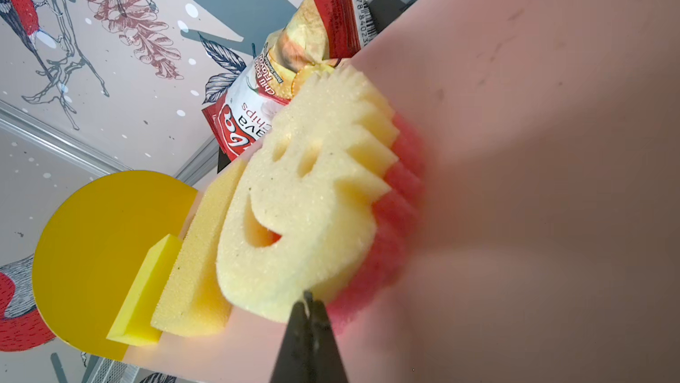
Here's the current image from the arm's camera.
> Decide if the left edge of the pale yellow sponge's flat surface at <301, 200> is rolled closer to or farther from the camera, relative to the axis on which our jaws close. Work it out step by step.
Normal (right, down, forward): [-0.68, -0.45, -0.59]
Line between the fingertips: [0.99, -0.01, 0.11]
Result: Farther.
